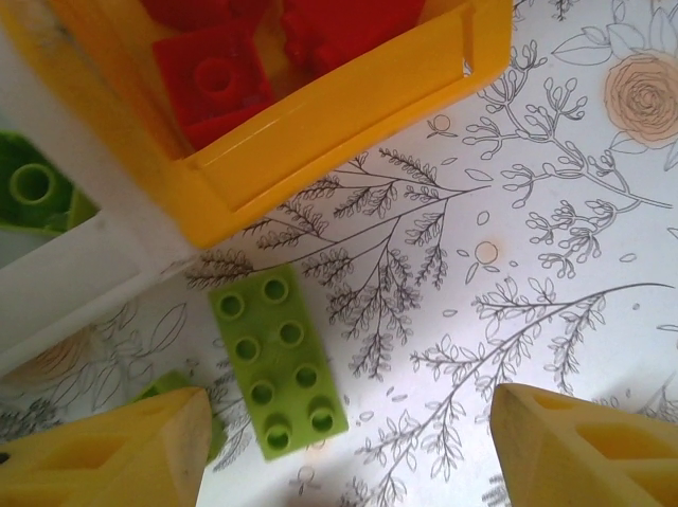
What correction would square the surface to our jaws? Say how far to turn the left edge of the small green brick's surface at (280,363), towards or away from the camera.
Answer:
Turn it away from the camera by 5°.
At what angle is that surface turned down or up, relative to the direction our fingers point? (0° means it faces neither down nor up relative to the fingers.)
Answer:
Up by 30°.
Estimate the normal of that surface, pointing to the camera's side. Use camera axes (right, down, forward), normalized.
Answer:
[0.06, -0.07, -1.00]
